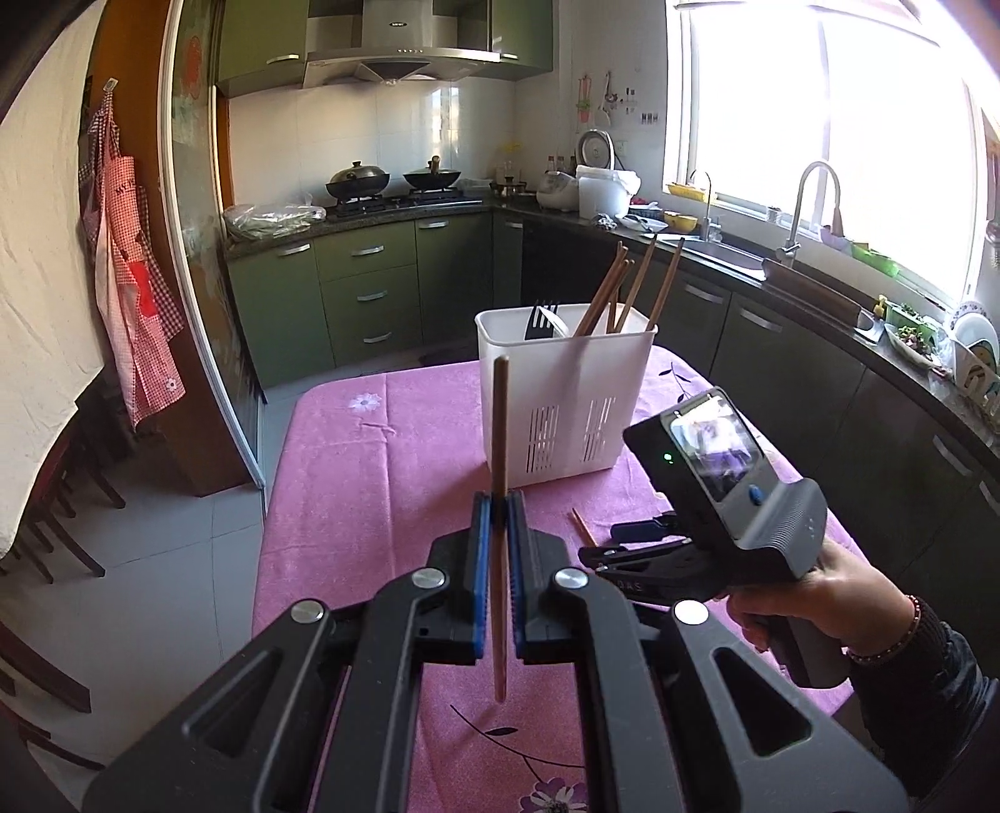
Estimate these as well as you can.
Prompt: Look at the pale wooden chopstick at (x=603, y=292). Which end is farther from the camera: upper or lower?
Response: lower

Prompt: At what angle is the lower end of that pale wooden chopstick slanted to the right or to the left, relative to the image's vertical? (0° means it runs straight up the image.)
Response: left by 27°

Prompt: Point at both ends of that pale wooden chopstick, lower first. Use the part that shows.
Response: (x=580, y=339) and (x=627, y=246)

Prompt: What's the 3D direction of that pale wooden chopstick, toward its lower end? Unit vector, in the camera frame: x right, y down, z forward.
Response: x=-0.32, y=0.71, z=0.62

